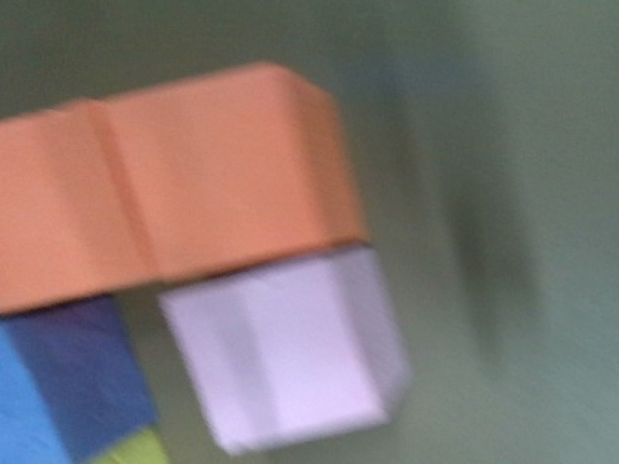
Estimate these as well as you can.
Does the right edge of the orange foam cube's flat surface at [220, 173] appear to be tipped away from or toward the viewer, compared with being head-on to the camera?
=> Toward
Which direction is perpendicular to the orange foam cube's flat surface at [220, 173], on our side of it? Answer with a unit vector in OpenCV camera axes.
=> x=-0.30, y=0.03, z=-0.95
